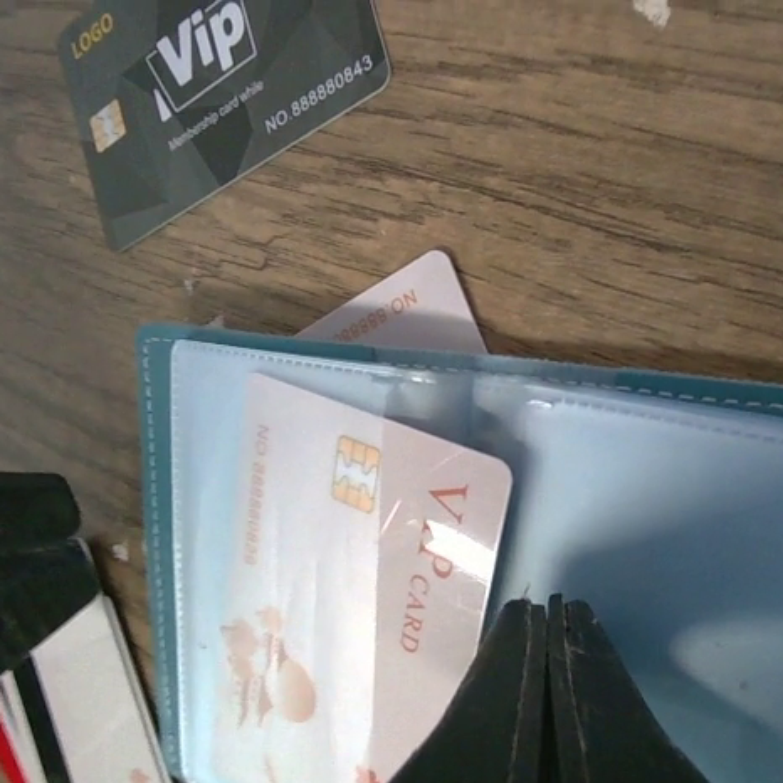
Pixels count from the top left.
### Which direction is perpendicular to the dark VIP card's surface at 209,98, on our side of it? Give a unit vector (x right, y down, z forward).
x=-0.61, y=0.07, z=-0.79

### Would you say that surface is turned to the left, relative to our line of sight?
Yes.

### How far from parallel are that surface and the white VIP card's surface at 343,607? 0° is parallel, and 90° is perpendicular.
2 degrees.

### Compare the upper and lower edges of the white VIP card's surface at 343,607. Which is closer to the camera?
Upper.

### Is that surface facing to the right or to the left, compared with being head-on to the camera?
Left.

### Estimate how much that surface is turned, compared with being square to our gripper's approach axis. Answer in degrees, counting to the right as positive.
-26

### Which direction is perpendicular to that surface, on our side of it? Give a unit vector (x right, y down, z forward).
x=-0.61, y=0.10, z=-0.78

